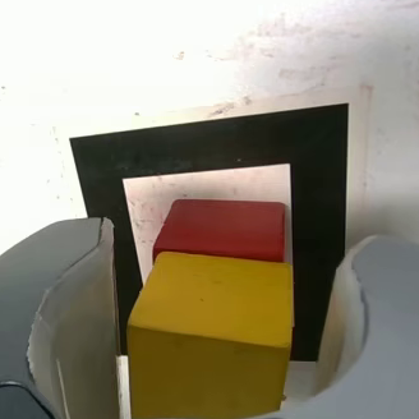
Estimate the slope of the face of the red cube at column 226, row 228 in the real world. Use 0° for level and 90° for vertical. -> 89°.
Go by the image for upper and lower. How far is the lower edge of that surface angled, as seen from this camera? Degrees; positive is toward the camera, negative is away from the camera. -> 62
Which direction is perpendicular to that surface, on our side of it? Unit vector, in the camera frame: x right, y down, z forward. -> (0.00, -0.90, -0.43)
